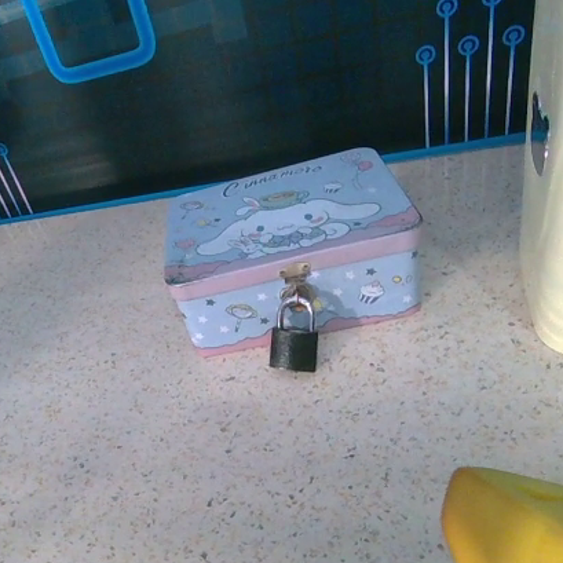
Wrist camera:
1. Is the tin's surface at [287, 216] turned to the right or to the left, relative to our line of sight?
Left
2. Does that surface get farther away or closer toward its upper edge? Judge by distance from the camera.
Farther away
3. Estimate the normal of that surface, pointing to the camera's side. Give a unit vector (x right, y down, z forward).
[-0.17, -0.75, -0.63]
